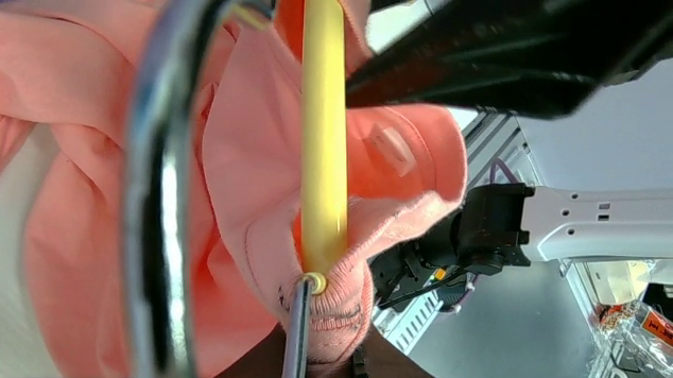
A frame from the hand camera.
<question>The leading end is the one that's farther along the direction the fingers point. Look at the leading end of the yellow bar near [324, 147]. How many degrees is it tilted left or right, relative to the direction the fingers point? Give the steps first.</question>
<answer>Ends: upper [325, 0]; lower [324, 274]
Axis, lower to upper (right, down, forward): x=0.00, y=-0.94, z=0.34
Fingers: x=0.00, y=-0.64, z=0.77
Result: Left by 1 deg</answer>
